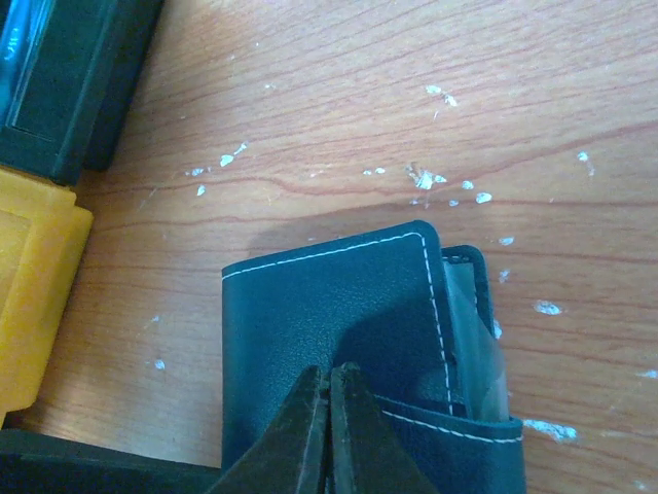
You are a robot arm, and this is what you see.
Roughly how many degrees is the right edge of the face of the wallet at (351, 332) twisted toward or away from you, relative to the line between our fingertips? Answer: 27 degrees toward me
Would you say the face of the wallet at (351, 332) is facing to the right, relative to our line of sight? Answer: no
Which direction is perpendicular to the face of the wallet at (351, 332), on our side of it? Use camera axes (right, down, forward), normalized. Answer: x=-0.48, y=-0.15, z=-0.86
